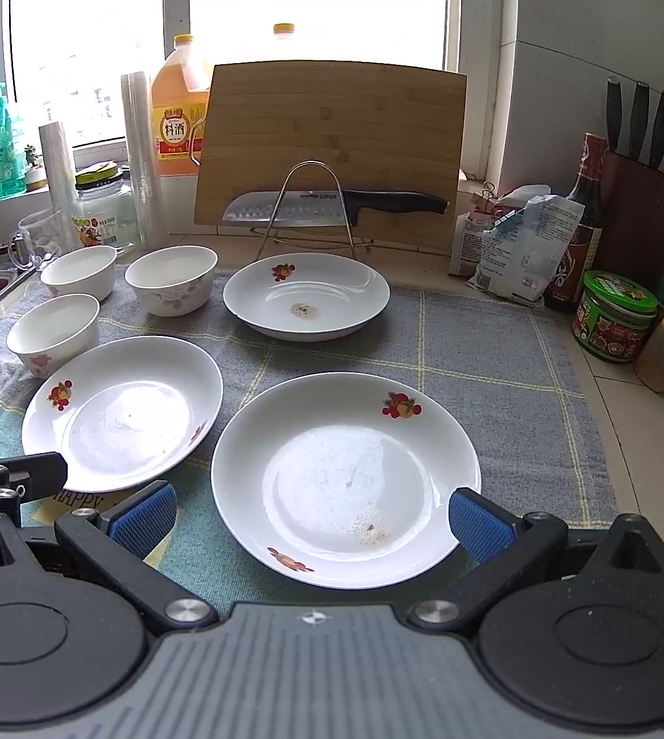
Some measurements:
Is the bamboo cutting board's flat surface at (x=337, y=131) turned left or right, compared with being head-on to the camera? left
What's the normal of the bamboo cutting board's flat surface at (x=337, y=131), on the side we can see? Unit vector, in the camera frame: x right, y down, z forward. [-0.17, 0.28, -0.95]
